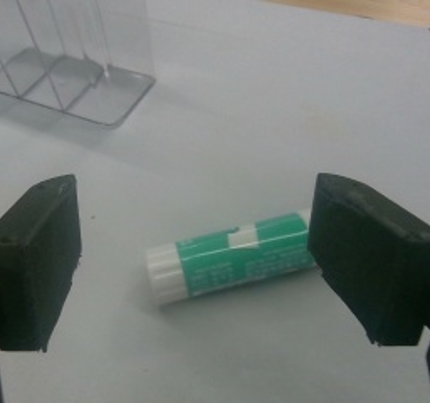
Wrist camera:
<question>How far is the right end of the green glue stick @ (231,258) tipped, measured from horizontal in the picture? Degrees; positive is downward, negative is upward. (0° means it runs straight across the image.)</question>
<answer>-15</answer>
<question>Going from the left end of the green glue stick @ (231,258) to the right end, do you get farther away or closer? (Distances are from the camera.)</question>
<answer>farther away</answer>
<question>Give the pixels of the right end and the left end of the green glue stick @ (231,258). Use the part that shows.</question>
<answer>(318,235) and (149,279)</answer>
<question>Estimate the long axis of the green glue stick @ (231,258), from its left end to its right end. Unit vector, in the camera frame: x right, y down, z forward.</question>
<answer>(0.95, -0.24, 0.20)</answer>
